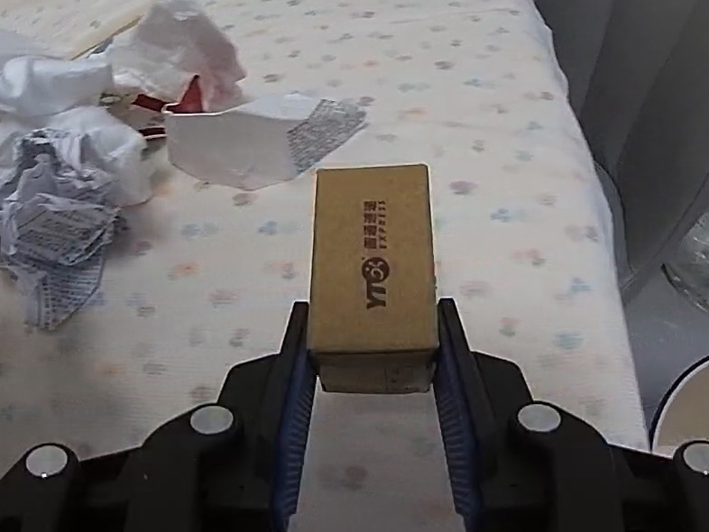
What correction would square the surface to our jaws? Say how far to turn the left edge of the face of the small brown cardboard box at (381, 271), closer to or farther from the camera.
Turn it closer to the camera by 3 degrees.

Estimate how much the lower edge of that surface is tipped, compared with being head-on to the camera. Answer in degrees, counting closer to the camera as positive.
26

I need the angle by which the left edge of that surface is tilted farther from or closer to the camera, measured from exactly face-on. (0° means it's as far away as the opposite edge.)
Farther by 2 degrees.

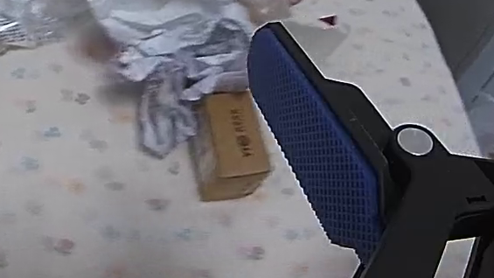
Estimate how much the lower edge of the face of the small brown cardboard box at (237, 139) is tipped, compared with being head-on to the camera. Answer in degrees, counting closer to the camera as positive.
27

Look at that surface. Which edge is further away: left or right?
Right.

